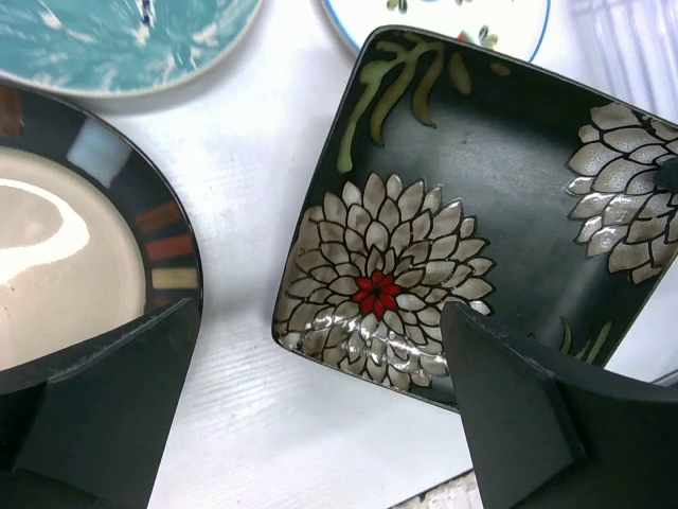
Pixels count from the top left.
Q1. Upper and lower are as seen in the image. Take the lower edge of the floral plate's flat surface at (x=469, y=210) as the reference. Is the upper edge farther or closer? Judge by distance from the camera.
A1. closer

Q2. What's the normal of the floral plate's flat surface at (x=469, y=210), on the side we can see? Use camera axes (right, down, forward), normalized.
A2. (-0.08, 0.34, -0.94)

